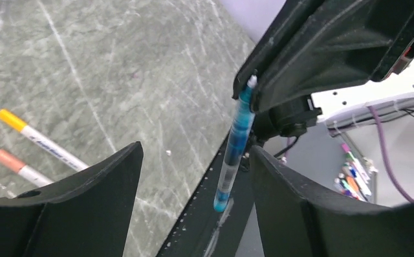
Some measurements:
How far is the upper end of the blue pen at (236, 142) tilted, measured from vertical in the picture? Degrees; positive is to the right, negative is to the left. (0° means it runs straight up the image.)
14
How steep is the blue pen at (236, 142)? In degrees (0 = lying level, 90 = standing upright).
53 degrees
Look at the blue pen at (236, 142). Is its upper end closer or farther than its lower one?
Closer
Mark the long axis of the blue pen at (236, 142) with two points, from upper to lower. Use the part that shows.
(253, 75) and (219, 212)
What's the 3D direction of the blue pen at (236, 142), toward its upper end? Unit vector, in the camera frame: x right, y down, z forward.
[0.08, -0.69, -0.72]
